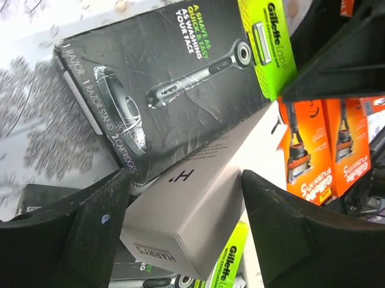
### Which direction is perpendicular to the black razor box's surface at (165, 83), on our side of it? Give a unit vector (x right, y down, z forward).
[0.53, 0.09, -0.84]

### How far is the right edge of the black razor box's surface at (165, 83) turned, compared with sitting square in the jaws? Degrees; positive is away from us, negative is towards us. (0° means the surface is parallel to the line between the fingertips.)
31

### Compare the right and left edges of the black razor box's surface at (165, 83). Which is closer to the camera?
left

